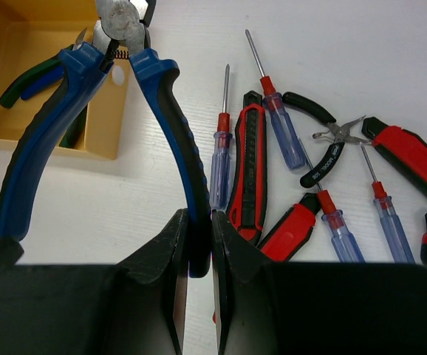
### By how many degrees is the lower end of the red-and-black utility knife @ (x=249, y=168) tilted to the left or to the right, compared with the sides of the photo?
Left by 3 deg.

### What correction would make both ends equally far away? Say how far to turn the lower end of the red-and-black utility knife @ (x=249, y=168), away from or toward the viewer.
Turn it away from the viewer by 11 deg.

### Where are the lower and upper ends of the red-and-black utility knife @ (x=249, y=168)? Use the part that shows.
(x=245, y=243) and (x=253, y=91)

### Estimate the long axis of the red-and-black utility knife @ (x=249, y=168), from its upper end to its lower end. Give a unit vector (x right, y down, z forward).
(-0.07, 0.99, -0.14)

